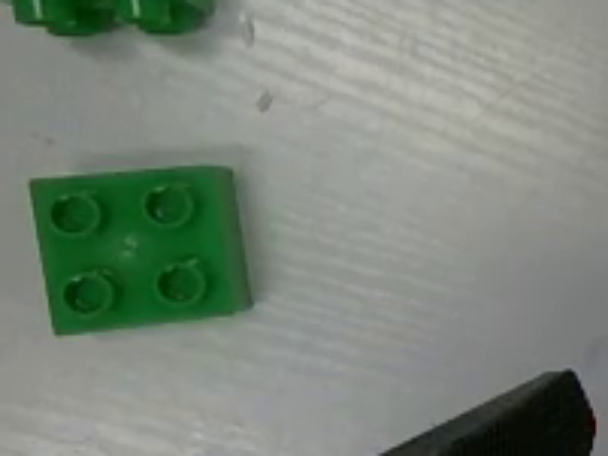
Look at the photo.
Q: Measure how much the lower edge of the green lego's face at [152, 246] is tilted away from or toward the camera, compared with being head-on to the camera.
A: 0 degrees
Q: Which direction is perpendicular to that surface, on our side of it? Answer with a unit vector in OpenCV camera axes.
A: x=-0.04, y=-0.01, z=-1.00
